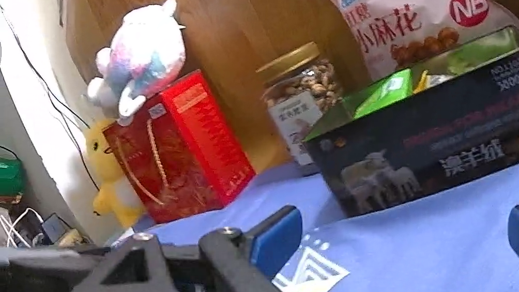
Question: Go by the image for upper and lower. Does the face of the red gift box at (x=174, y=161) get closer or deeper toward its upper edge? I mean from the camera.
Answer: closer

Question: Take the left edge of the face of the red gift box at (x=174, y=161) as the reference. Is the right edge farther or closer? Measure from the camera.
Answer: closer

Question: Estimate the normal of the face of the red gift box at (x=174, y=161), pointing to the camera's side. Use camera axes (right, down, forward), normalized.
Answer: (-0.45, 0.45, -0.77)

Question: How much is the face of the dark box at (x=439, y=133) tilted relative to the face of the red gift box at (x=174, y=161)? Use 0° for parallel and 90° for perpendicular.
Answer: 3 deg

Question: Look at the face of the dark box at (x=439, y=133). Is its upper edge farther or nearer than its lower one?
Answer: nearer

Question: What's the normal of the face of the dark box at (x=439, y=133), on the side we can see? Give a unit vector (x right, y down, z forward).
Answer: (-0.45, 0.40, -0.80)

